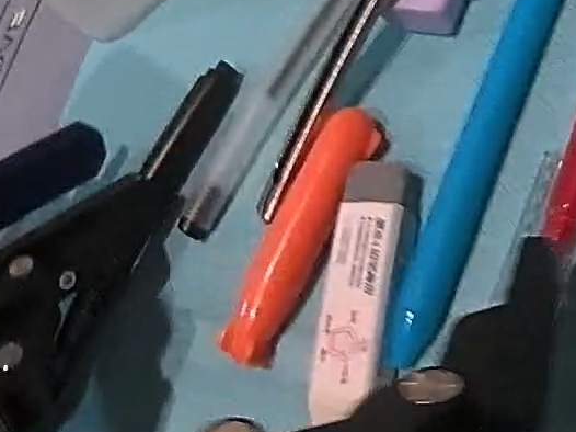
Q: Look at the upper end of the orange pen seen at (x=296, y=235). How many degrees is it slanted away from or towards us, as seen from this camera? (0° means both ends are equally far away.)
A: Away by 1 degree.
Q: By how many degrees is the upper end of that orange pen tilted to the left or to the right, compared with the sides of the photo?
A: Right by 25 degrees.
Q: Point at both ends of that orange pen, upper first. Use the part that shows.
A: (x=359, y=109) and (x=239, y=363)
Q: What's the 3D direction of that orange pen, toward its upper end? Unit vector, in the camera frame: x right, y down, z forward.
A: x=0.46, y=-0.89, z=0.03
